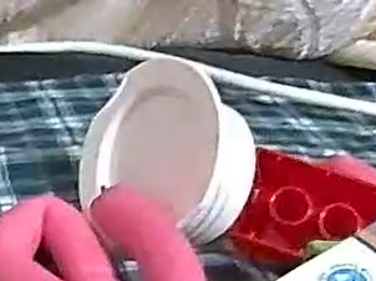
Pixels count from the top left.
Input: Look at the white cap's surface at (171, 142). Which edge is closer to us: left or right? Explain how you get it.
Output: Normal (right, down, forward): [-0.77, -0.22, -0.60]
Result: The right edge.
